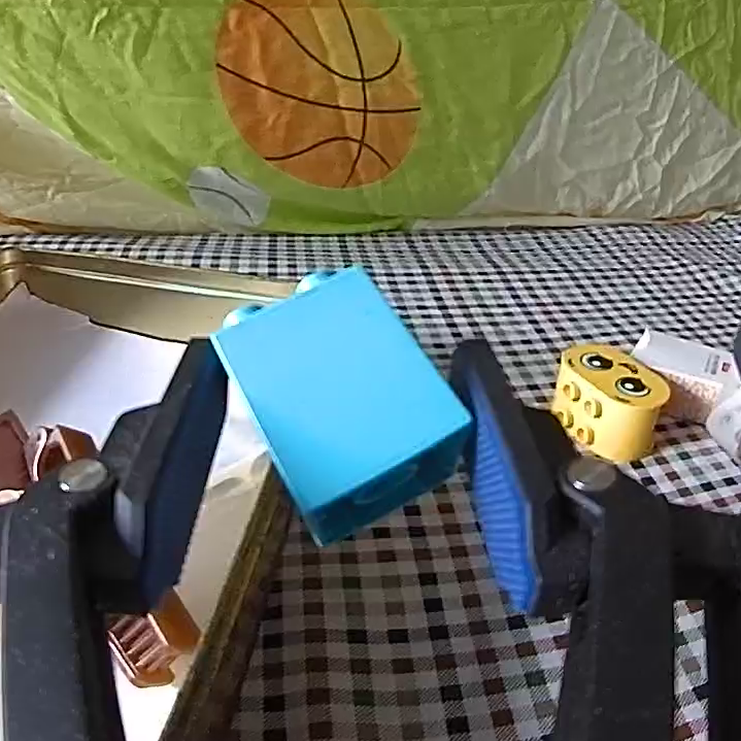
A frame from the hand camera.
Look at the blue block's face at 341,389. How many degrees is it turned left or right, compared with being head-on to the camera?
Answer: left by 3 degrees
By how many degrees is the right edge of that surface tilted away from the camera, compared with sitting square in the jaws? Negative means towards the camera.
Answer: -4
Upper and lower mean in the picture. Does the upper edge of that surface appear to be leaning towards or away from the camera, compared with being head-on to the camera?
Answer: away from the camera
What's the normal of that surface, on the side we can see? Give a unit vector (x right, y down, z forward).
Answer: (-0.02, -0.44, -0.90)
